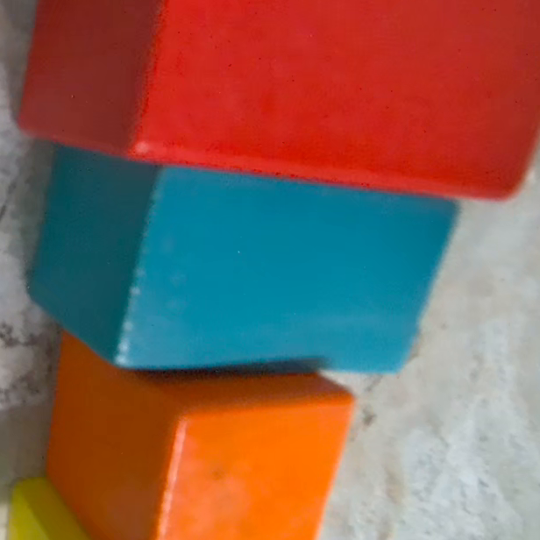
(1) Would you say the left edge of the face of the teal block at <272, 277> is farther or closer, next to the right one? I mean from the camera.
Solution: closer
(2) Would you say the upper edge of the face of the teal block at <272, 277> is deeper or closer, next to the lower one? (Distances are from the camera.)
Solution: closer
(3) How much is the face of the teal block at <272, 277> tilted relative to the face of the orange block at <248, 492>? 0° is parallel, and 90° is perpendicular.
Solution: 1°
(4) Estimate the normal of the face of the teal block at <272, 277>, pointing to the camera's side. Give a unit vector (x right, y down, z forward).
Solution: (0.69, 0.31, -0.66)
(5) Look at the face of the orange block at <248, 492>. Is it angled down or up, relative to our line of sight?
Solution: down
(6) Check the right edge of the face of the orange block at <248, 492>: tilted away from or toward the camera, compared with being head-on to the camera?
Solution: away from the camera
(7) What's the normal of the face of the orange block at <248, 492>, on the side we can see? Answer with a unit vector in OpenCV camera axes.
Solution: (0.69, 0.31, -0.65)
